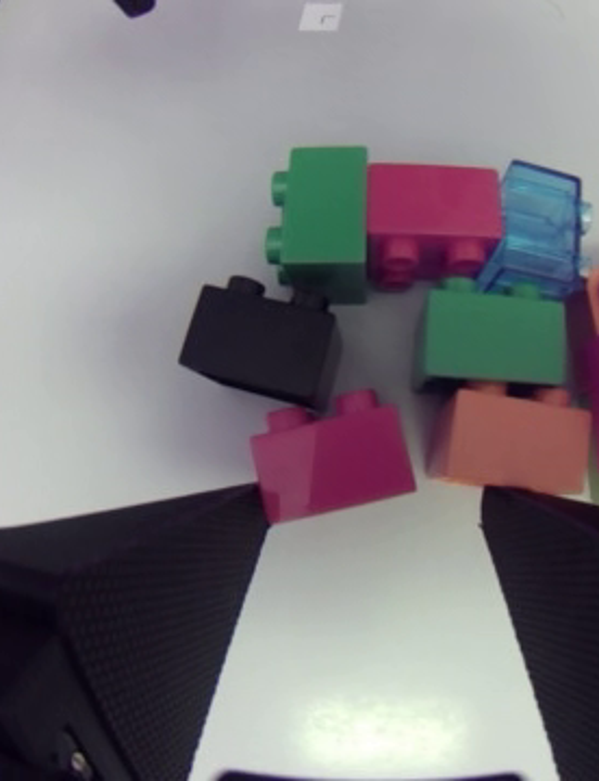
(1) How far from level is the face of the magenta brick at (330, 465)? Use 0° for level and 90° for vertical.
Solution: 2°
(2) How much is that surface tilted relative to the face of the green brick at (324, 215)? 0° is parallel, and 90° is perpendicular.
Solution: 1°
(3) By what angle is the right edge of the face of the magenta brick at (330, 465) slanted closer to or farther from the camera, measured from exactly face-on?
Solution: closer to the camera by 6°
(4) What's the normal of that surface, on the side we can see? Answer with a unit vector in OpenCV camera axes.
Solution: (-0.16, -0.09, -0.98)
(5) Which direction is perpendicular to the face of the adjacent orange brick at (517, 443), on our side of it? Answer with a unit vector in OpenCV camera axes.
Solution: (-0.13, -0.10, -0.99)
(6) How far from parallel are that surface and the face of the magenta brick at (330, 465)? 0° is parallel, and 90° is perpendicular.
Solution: 2°
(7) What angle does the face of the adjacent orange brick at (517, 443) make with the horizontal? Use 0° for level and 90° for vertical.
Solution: 1°
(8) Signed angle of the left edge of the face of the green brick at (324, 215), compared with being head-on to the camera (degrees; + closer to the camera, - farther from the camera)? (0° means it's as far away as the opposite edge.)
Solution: -7
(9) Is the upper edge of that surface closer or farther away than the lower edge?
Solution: farther away
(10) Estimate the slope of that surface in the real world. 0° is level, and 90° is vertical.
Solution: 1°
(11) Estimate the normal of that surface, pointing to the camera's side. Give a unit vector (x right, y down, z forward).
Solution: (-0.16, -0.11, -0.98)
